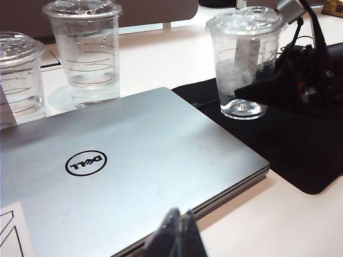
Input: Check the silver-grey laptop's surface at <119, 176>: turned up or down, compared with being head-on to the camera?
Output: up
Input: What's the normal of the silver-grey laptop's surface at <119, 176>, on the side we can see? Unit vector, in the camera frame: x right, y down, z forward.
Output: [-0.01, -0.82, -0.57]
